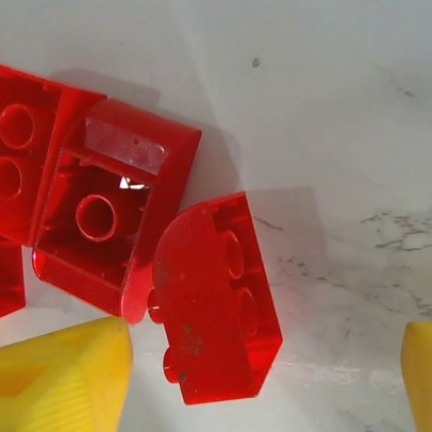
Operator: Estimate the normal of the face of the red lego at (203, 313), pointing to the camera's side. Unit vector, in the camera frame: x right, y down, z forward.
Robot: (-0.29, 0.16, -0.94)
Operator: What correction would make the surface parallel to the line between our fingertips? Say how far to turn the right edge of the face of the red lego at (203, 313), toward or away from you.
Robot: Turn it away from me by 10°.
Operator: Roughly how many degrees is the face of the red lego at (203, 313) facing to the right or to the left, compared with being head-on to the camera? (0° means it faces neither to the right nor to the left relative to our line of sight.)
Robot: Left by 19°.
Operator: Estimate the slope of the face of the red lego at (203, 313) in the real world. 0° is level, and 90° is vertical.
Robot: 4°.
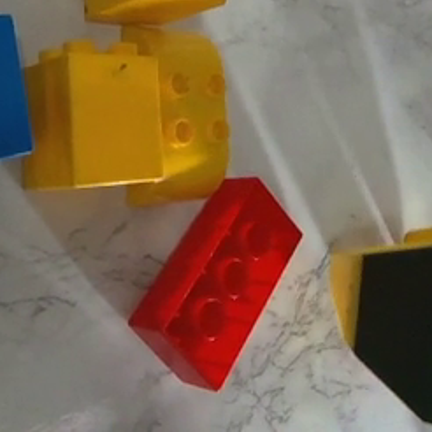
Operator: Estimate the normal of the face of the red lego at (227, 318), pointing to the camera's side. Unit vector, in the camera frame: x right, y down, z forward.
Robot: (0.54, -0.11, -0.83)
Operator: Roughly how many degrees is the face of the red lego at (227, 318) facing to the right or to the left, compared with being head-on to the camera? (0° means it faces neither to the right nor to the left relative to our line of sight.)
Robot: Right by 34°.
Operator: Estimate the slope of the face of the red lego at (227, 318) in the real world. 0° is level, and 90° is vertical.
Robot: 10°.
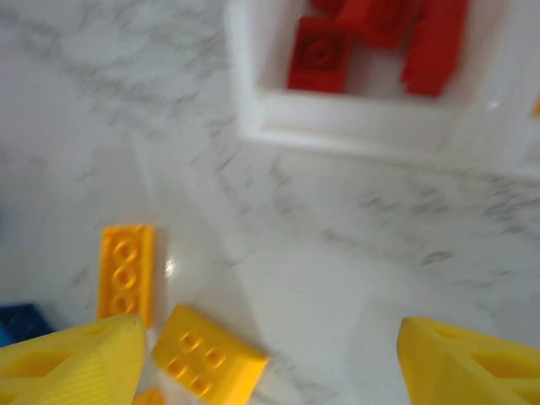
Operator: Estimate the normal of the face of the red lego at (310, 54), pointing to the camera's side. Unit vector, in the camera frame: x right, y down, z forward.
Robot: (-0.19, -0.19, -0.96)
